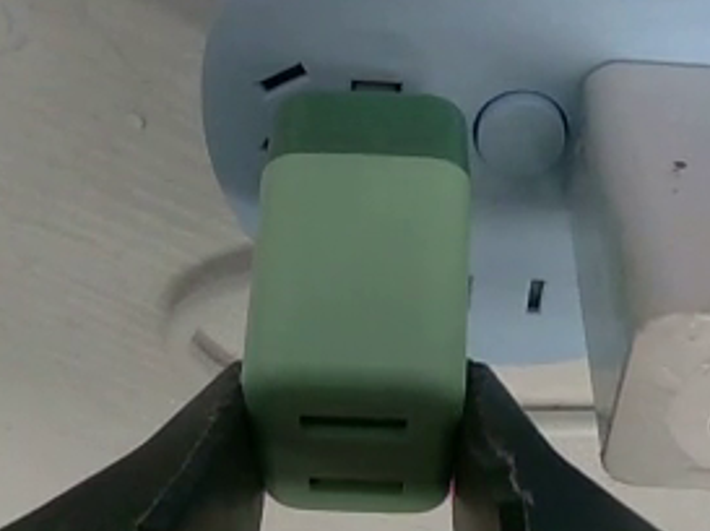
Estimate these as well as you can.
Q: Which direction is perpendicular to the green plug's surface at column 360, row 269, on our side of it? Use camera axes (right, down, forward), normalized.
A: [-0.08, -0.43, -0.90]
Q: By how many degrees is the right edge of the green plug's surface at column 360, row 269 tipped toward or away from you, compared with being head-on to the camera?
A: Toward by 5 deg
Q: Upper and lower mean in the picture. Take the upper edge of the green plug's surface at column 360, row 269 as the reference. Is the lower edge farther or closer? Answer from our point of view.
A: Closer
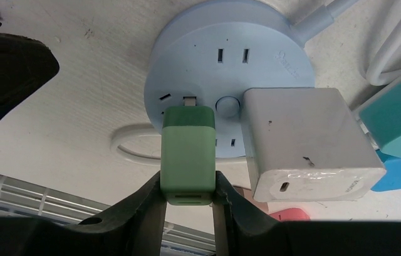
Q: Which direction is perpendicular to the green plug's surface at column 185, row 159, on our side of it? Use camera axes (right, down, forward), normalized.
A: [-0.04, -0.30, -0.95]
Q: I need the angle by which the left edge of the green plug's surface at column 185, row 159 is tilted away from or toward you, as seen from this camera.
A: Away by 6 deg
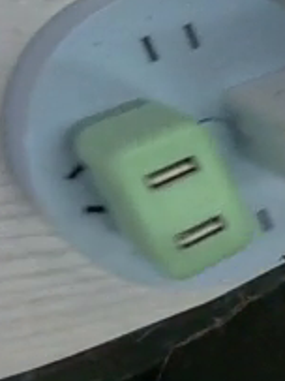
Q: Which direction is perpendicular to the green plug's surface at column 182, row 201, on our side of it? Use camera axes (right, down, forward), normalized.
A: [0.24, 0.14, -0.96]
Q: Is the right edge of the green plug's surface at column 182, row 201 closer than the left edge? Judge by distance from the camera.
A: No
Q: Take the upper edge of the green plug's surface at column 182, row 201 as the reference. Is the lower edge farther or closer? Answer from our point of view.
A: Farther
